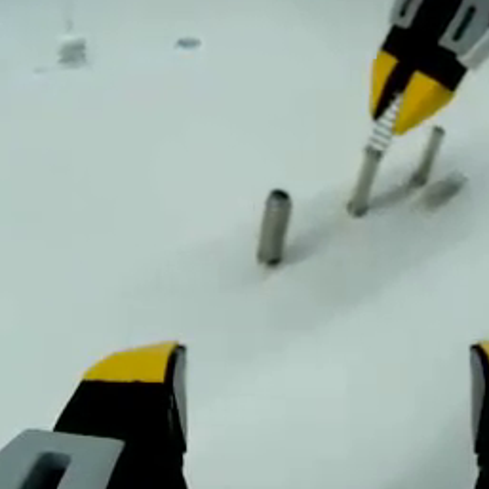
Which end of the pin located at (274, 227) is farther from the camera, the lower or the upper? lower
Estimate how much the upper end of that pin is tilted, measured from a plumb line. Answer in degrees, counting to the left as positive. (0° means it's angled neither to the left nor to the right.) -1
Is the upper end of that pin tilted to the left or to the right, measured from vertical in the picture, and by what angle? right by 10 degrees
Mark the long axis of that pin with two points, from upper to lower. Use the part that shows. (281, 189) and (267, 265)
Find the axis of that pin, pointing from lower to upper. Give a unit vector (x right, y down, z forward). x=0.08, y=-0.68, z=-0.73
